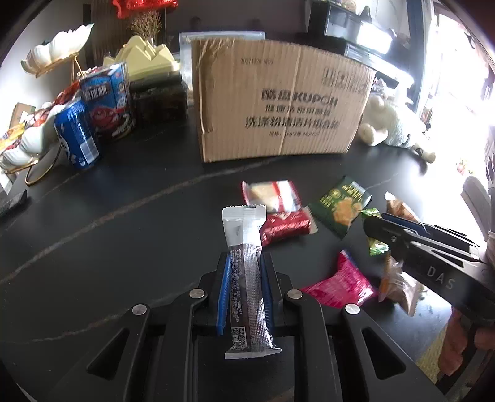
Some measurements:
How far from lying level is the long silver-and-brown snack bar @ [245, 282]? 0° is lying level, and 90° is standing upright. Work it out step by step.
Ends: upper [239, 205]; lower [252, 359]
Axis, lower to upper (right, down, forward): (-0.08, -0.79, 0.60)
Up: (0.08, -0.64, -0.76)
Result: 3°

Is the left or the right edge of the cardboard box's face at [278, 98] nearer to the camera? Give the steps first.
Normal (right, down, forward): (0.25, 0.74, -0.62)
Result: left

